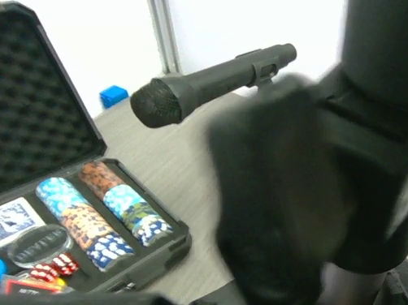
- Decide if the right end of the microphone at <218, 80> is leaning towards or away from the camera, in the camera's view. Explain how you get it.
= Ends: right <295, 49>; left <135, 114>
Axis, left to right (right, down, forward): [0.72, -0.46, 0.52]
Result: away
